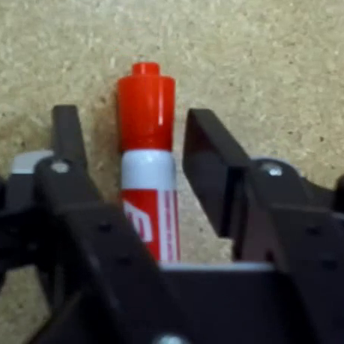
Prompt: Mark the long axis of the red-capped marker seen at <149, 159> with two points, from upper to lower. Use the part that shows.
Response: <142, 62> and <156, 261>

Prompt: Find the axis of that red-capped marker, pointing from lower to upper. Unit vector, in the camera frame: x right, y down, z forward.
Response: x=-0.06, y=-0.99, z=0.11

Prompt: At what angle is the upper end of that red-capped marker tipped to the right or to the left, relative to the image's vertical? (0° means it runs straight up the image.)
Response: 4 deg left

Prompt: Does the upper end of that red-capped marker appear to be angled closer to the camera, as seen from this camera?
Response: no

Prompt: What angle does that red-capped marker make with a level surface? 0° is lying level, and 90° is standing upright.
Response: 4 deg

